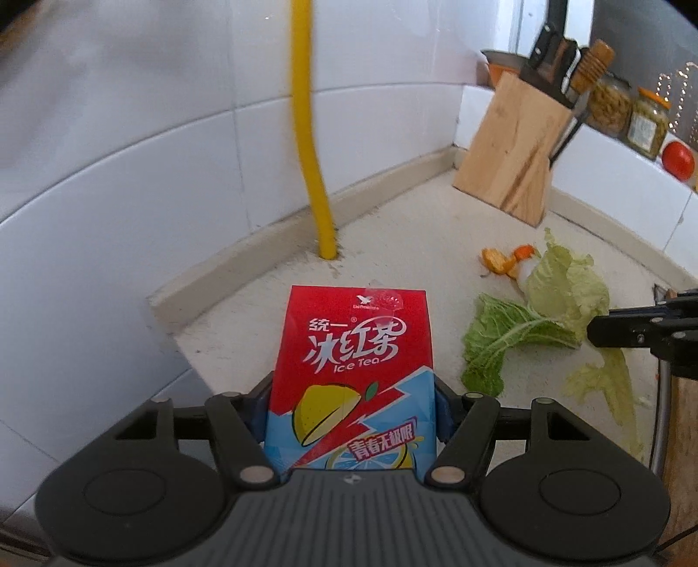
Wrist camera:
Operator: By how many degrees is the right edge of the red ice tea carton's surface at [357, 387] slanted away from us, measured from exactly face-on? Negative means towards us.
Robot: 0
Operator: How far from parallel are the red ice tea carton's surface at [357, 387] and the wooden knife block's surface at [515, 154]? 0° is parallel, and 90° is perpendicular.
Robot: 82°
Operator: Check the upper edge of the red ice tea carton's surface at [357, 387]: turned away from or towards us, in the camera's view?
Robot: away
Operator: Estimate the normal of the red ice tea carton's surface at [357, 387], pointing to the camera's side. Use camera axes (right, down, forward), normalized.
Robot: [-0.02, -0.63, -0.78]
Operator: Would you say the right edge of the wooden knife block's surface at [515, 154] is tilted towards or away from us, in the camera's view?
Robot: towards
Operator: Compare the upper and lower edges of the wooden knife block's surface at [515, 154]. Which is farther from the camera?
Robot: lower
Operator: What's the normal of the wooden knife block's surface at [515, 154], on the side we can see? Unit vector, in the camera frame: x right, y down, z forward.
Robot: [-0.68, 0.48, -0.56]
